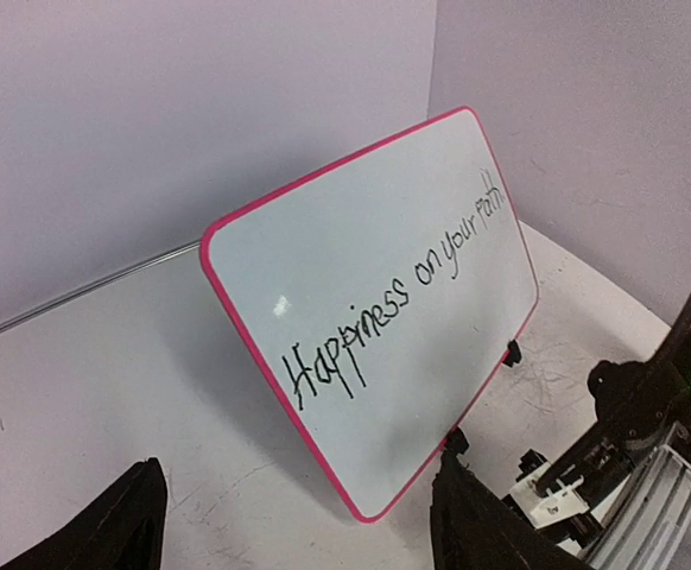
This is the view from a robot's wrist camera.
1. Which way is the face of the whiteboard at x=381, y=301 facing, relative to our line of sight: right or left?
right
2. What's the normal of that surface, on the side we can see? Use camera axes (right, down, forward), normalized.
(0.63, -0.06, -0.78)
